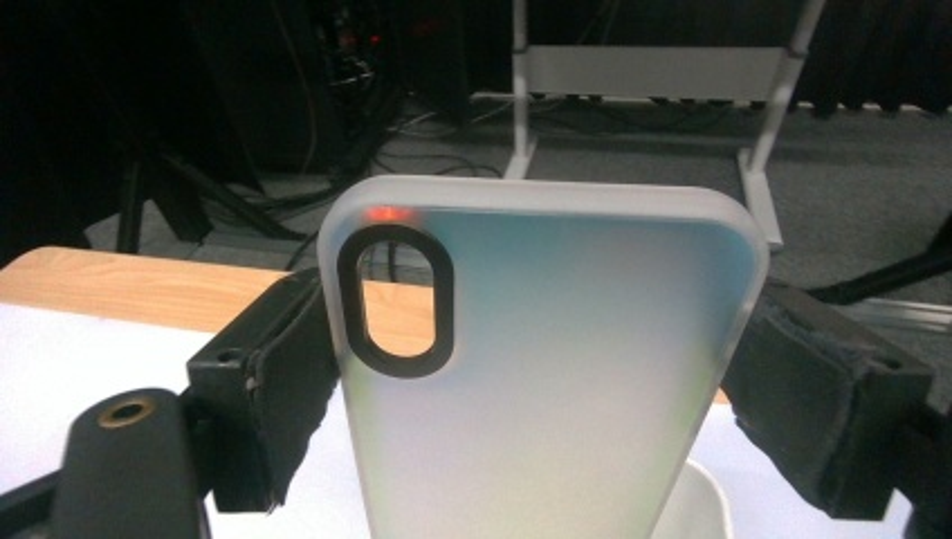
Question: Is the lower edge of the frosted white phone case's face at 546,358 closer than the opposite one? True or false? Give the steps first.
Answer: Normal (right, down, forward): (-0.03, 0.49, -0.87)
Result: false

